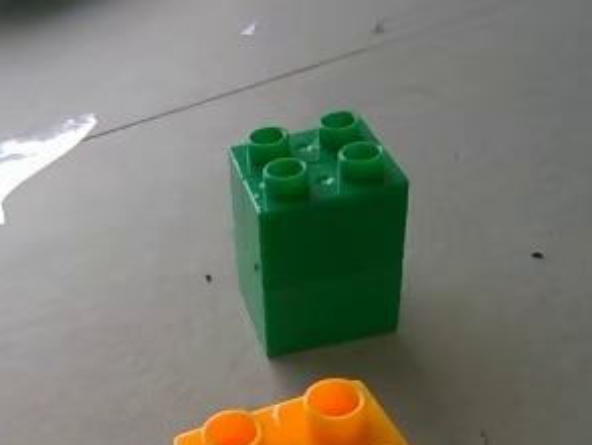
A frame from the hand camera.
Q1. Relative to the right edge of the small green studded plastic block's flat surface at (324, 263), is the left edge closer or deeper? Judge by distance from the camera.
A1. closer

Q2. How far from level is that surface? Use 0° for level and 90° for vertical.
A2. 81°

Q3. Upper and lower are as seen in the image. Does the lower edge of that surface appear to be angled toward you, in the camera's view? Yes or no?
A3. no

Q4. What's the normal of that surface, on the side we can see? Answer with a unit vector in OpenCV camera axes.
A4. x=0.24, y=0.34, z=-0.91

